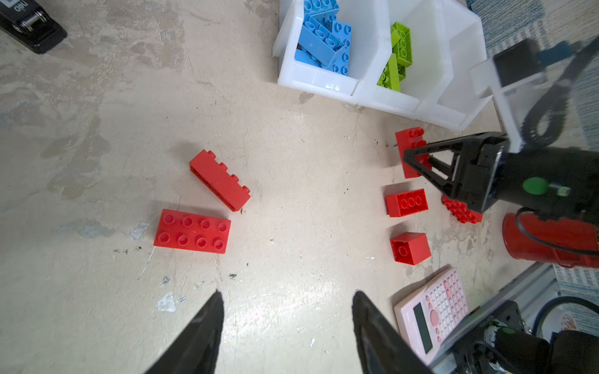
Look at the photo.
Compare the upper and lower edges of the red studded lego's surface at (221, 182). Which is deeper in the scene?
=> upper
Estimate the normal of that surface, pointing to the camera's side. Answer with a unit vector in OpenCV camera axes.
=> [0.43, -0.13, -0.89]
